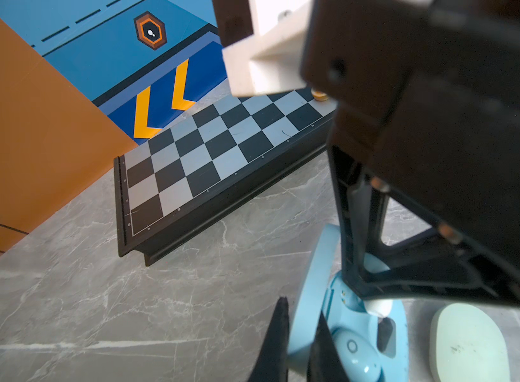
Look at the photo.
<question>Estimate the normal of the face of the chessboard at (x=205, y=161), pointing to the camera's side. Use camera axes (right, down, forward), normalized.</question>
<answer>[-0.34, -0.52, -0.79]</answer>
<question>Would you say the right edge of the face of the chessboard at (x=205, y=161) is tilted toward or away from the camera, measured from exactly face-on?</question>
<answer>Toward the camera.</answer>
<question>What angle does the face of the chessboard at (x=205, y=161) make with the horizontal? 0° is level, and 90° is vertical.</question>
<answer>0°.</answer>
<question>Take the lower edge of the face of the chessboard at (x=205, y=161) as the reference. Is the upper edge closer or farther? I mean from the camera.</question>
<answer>Farther.</answer>
